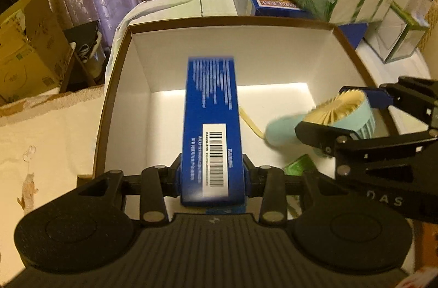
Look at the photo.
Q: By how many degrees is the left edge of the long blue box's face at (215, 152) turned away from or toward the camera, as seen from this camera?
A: toward by 1 degree
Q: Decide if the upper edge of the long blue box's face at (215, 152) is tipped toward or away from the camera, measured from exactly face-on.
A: away
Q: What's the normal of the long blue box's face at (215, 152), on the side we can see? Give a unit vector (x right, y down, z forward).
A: x=0.03, y=-0.40, z=-0.92
